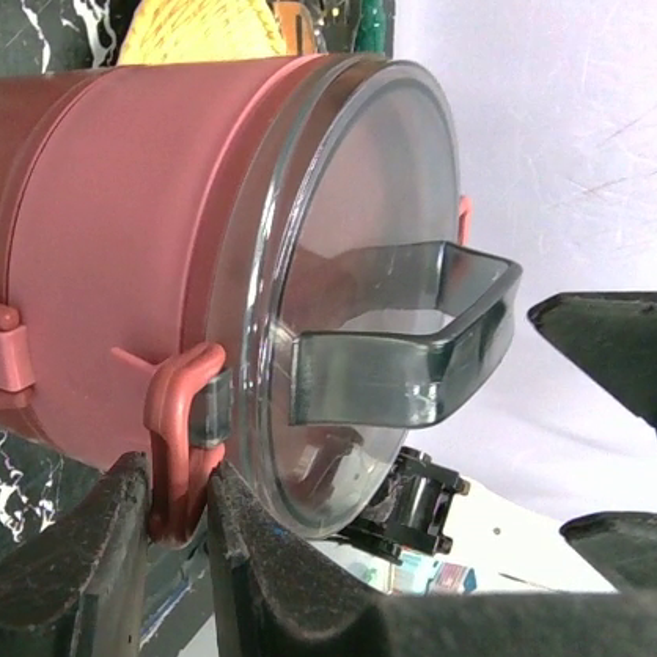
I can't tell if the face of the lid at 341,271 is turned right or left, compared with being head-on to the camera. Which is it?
Right

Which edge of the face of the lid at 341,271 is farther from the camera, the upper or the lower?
Lower

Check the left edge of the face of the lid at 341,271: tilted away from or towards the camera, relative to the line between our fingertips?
Towards

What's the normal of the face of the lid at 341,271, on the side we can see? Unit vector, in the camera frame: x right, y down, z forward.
[0.89, 0.18, -0.42]

